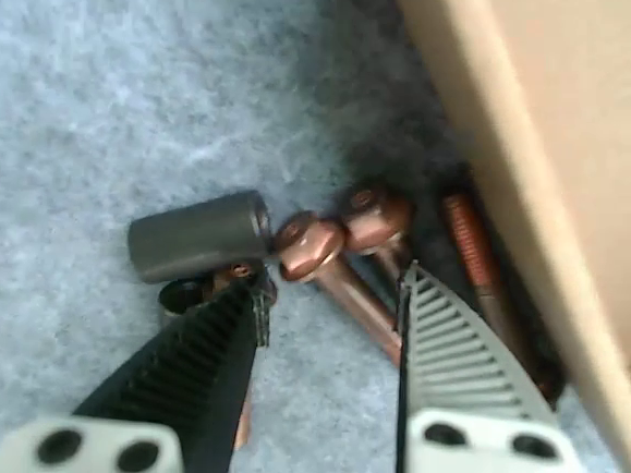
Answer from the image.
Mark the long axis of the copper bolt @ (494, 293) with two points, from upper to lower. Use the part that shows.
(447, 196) and (548, 404)
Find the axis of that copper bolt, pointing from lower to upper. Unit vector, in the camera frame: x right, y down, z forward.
[-0.47, -0.81, -0.34]
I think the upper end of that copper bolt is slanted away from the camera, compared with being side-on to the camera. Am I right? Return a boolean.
false
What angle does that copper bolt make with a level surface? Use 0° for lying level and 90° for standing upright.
6 degrees
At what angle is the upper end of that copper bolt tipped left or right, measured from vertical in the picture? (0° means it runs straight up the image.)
26 degrees left
